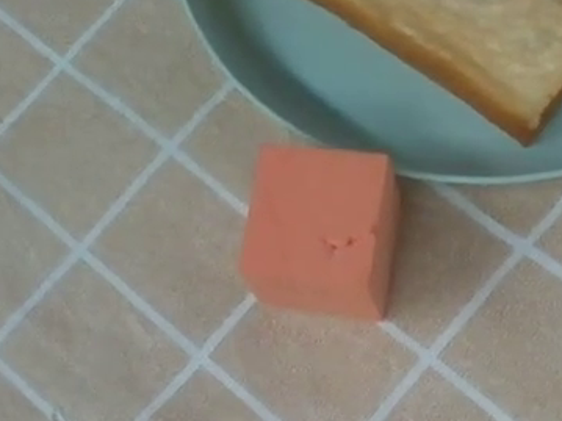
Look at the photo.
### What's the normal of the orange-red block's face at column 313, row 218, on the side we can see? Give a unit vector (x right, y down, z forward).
[-0.19, -0.31, -0.93]

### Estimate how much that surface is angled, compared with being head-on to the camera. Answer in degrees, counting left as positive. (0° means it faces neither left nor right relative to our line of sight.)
10

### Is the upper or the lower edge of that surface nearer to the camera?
The lower edge.

